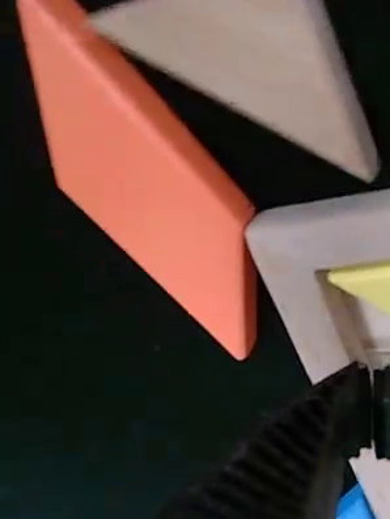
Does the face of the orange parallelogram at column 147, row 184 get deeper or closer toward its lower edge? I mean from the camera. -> deeper
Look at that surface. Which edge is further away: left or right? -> the left edge
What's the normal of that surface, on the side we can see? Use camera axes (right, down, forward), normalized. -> x=-0.50, y=0.54, z=-0.68
